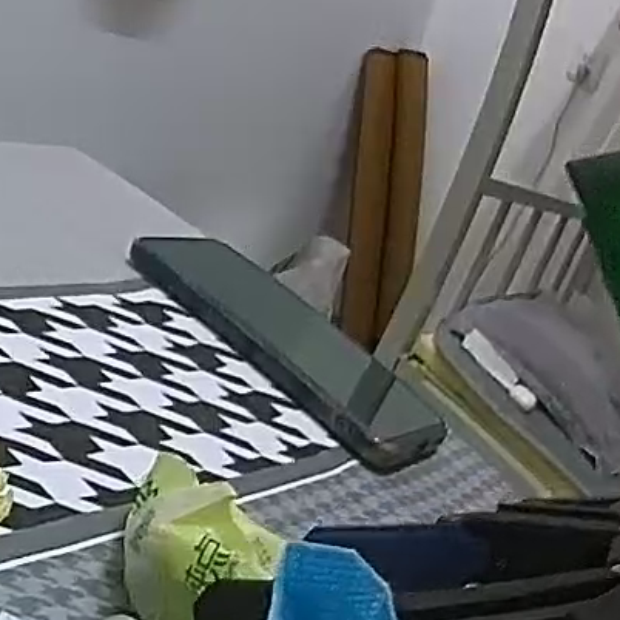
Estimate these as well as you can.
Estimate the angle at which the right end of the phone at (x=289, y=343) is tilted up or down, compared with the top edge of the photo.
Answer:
40 degrees down
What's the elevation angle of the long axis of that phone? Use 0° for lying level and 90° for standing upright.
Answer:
0 degrees
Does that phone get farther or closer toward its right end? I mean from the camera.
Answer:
closer
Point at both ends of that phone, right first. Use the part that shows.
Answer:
(x=426, y=464) and (x=144, y=230)
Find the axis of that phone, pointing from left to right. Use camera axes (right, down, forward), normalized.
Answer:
x=0.74, y=0.53, z=-0.41
